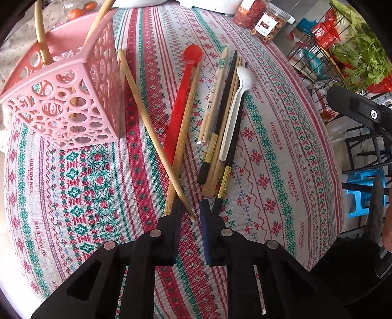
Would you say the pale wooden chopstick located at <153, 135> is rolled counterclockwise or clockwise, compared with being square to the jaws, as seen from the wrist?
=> counterclockwise
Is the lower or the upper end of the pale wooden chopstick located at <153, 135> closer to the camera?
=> the lower end
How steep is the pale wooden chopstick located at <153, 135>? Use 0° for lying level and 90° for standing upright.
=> 1°
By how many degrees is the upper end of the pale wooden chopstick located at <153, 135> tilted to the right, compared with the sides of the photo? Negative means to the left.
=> -24
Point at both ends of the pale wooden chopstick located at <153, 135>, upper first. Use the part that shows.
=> <119, 48> and <194, 221>
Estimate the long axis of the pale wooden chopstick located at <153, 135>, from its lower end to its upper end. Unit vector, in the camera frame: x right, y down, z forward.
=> [-0.44, -0.89, 0.11]
